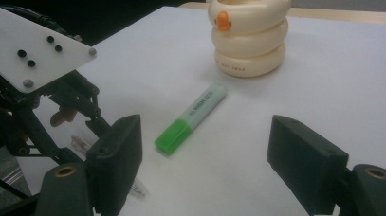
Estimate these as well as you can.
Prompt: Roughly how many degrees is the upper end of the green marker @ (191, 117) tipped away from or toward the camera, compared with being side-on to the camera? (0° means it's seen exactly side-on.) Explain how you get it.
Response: Ends: upper (223, 85); lower (160, 149)
Axis, lower to upper (right, down, forward): [0.63, -0.62, 0.47]
Result: 27° away.

